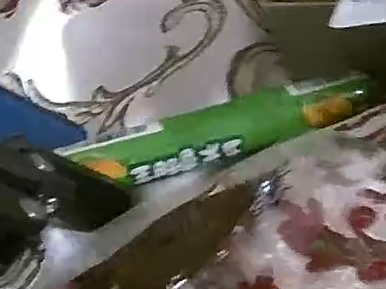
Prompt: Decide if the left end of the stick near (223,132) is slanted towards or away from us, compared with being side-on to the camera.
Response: towards us

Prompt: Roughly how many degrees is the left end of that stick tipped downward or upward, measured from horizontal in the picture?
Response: 17° downward

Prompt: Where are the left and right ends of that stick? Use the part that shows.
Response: (72,180) and (374,85)

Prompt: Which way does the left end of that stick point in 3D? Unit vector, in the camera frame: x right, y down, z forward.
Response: x=-0.93, y=0.29, z=-0.23

